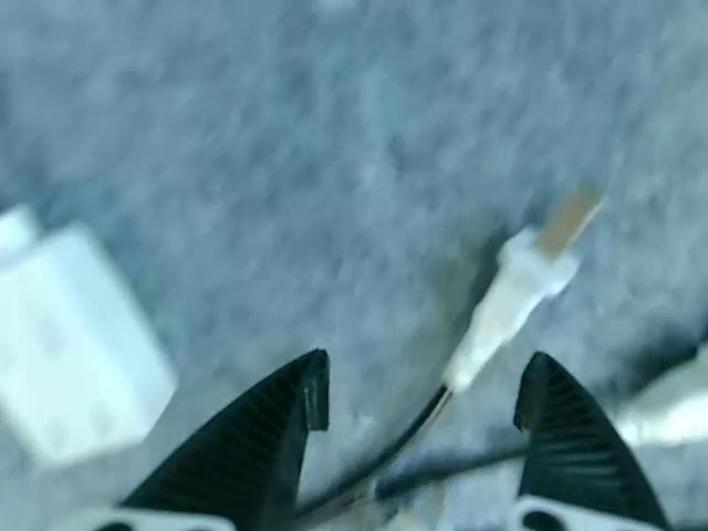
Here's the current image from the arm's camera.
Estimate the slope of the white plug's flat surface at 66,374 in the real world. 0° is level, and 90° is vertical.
2°
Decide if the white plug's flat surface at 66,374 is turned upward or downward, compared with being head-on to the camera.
down
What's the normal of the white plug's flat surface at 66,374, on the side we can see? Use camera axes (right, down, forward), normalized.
(0.01, 0.36, -0.93)
